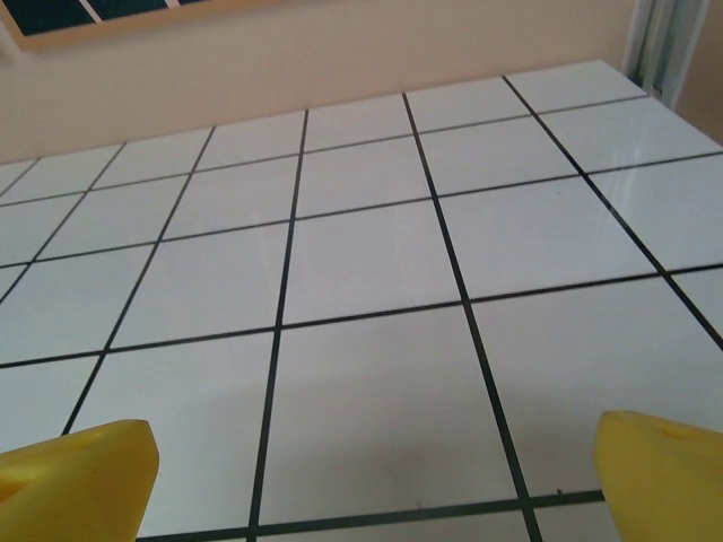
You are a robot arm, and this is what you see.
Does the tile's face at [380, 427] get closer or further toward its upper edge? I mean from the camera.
further
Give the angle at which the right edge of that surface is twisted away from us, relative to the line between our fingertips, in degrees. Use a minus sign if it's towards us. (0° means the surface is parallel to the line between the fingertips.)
-8
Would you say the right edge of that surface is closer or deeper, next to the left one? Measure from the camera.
closer
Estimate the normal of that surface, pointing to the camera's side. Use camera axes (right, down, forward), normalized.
(-0.16, -0.74, -0.66)
